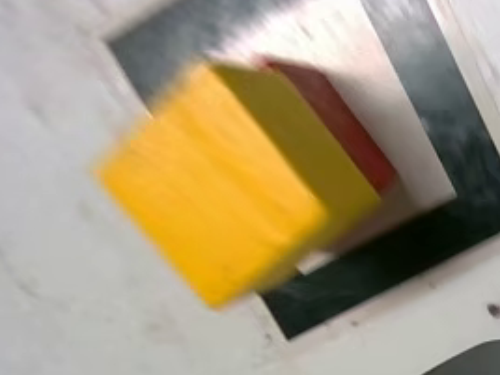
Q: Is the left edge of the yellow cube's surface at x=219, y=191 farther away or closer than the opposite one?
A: Farther away
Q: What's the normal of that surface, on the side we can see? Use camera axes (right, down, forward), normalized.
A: [-0.42, 0.13, -0.90]
